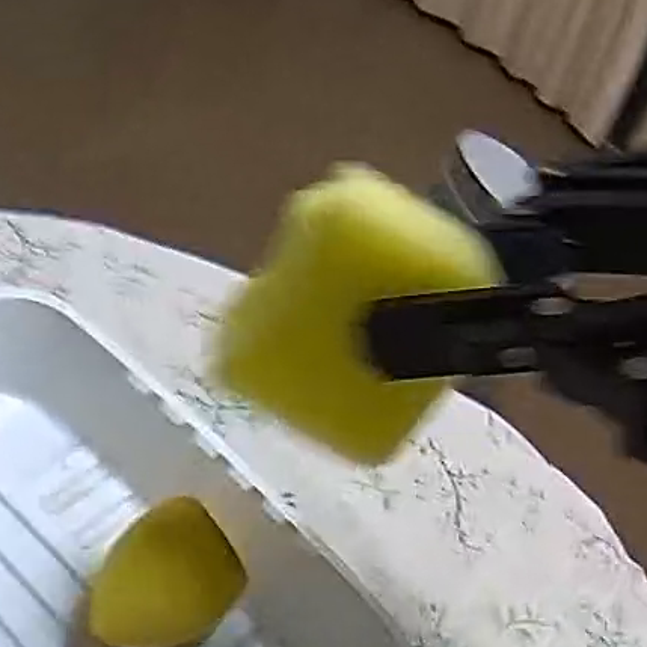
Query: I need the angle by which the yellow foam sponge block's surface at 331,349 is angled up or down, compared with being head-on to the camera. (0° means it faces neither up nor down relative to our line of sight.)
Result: Down by 32 degrees
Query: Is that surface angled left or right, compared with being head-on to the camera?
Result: Right
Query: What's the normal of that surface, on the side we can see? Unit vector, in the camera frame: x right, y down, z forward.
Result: (0.13, 0.51, -0.85)
